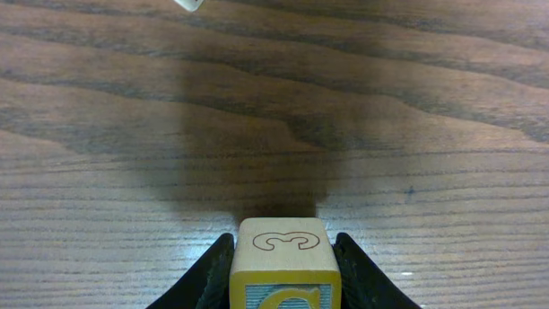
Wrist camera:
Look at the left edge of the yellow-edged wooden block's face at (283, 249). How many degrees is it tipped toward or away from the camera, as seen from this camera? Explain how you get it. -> Normal (right, down, forward): x=0.00, y=-0.97, z=-0.26
Result: toward by 1°
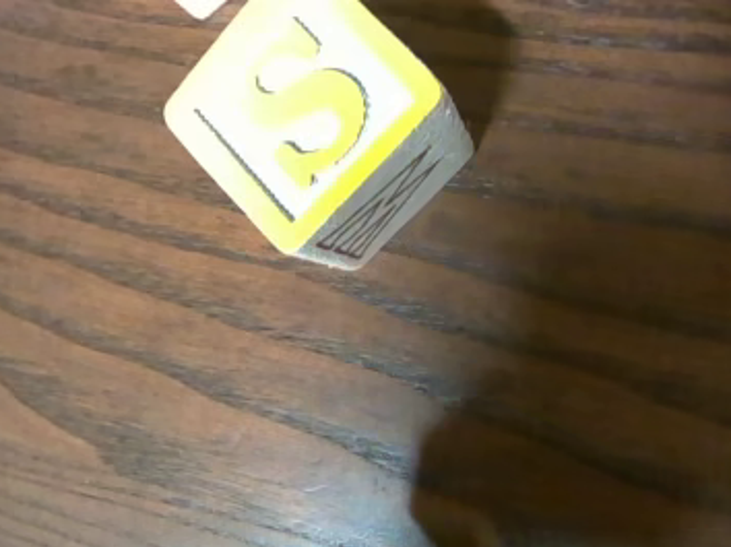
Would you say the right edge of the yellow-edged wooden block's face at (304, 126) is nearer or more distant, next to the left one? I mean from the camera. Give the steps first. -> Normal (right, down, forward): x=-0.28, y=-0.07, z=-0.96
Result: nearer
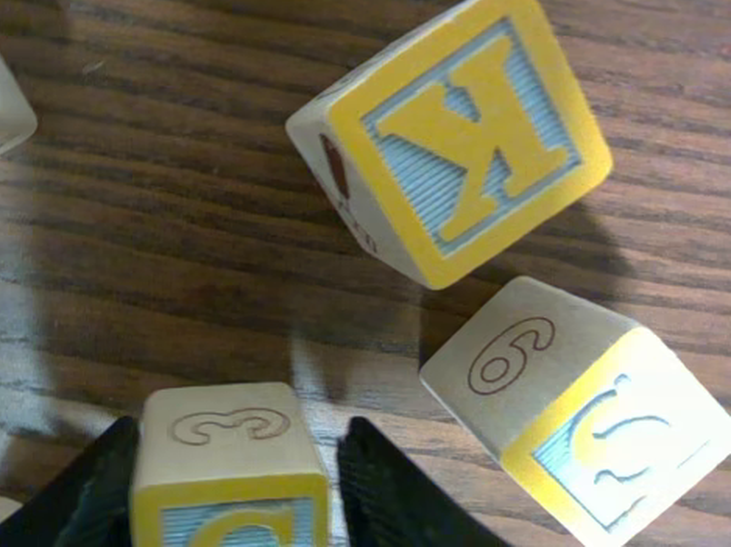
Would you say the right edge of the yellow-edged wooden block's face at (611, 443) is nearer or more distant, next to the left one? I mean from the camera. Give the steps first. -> Normal (right, down, forward): x=0.30, y=0.24, z=-0.92
Result: more distant
